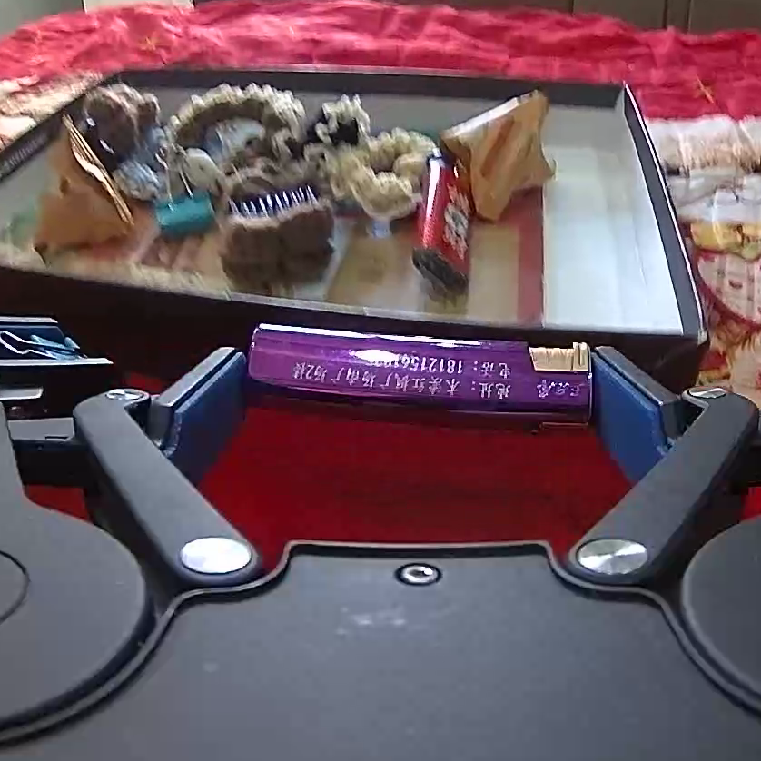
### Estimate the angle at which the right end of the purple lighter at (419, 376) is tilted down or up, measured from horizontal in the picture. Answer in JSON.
{"direction": "down", "degrees": 7}

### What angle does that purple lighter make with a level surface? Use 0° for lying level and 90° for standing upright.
3°

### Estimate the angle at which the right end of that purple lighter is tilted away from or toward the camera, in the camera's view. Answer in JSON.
{"direction": "toward", "degrees": 5}

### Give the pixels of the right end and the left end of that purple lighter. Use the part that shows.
(591, 394) and (248, 350)

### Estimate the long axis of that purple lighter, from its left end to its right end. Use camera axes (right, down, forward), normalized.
[0.98, 0.14, -0.14]

